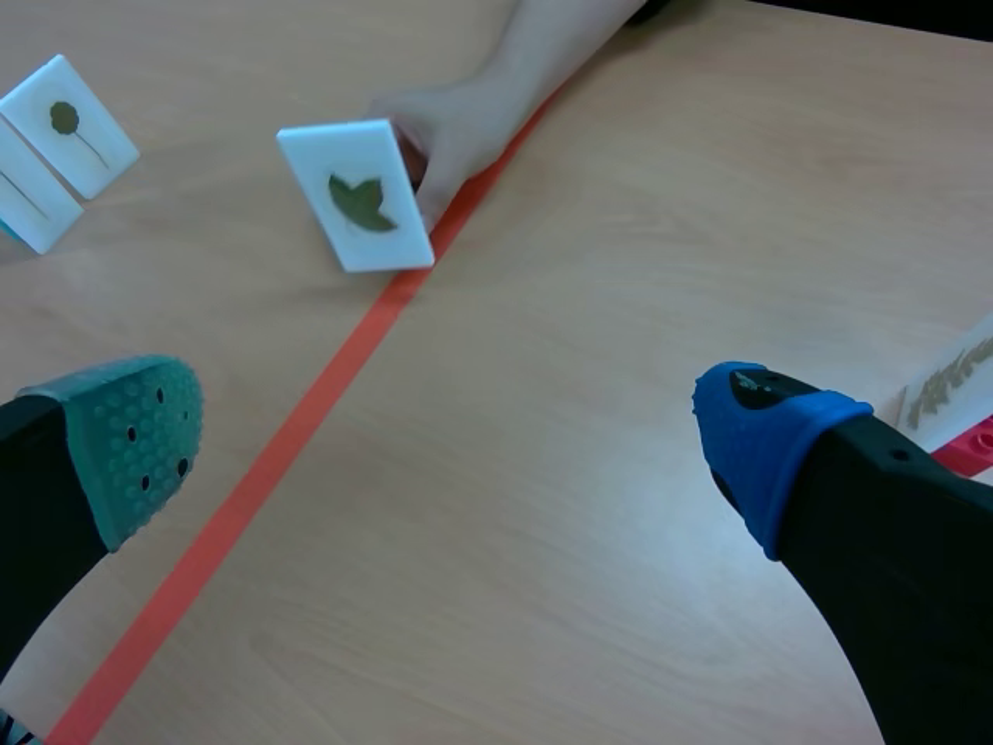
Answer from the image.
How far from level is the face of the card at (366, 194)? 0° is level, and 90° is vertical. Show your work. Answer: Normal (right, down, forward): [-0.05, 0.83, -0.56]
Up: [-0.07, -0.52, -0.85]
Result: 87°
